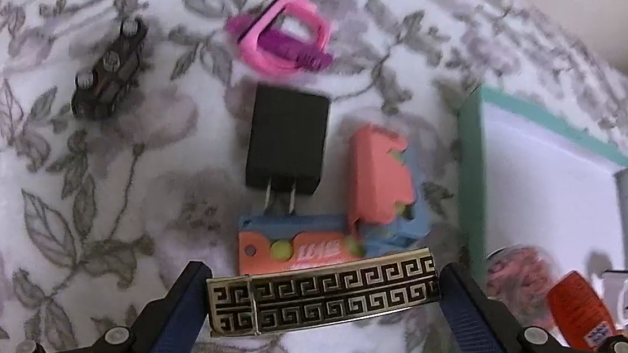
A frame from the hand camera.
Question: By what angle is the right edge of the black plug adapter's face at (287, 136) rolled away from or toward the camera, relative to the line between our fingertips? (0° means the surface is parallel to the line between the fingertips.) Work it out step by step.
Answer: Normal (right, down, forward): x=0.19, y=-0.32, z=-0.93
Line between the fingertips: x=1.00, y=0.01, z=-0.01
Result: away by 12°

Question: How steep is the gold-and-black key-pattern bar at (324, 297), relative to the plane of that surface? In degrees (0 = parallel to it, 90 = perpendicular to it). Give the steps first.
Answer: Ends: right (440, 273); left (207, 312)
Axis, left to right (right, down, forward): x=0.98, y=-0.10, z=0.17
Other normal: x=0.19, y=-0.32, z=-0.93
Result: 4°

